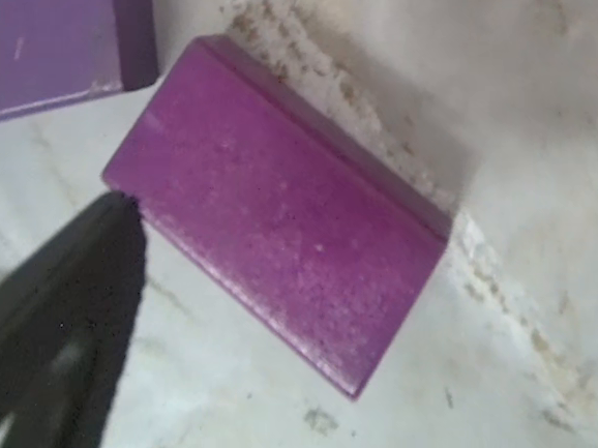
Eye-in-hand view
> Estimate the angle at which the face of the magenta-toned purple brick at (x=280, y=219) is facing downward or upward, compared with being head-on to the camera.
downward by 16 deg
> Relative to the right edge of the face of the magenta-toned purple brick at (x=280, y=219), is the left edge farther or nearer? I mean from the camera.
farther
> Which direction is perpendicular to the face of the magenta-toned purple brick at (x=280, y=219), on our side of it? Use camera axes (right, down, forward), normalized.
(-0.30, 0.28, -0.91)
